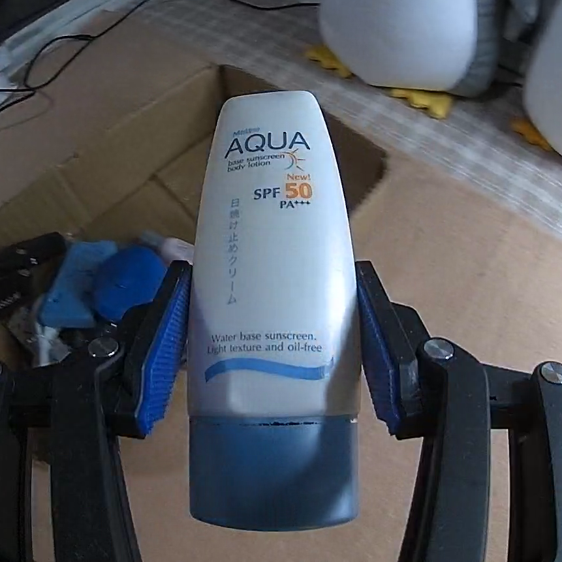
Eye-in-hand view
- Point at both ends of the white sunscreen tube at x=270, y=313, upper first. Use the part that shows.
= x=268, y=91 and x=273, y=530
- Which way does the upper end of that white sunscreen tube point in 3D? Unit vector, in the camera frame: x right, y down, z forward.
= [-0.02, -0.95, 0.32]
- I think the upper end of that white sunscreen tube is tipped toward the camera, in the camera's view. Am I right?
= no
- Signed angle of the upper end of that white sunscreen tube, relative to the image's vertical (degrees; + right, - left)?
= -1
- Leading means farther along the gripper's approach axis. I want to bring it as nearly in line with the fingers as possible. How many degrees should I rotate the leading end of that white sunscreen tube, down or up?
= turn it 40° down
